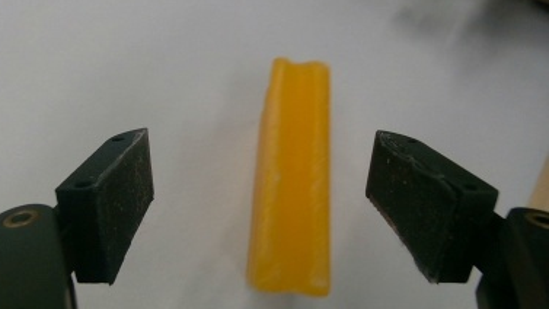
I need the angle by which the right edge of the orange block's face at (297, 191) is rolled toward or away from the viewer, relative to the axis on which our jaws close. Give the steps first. Normal (right, down, forward): (0.12, -0.36, -0.92)
Line between the fingertips: (0.99, 0.00, 0.11)
Result: away by 1°
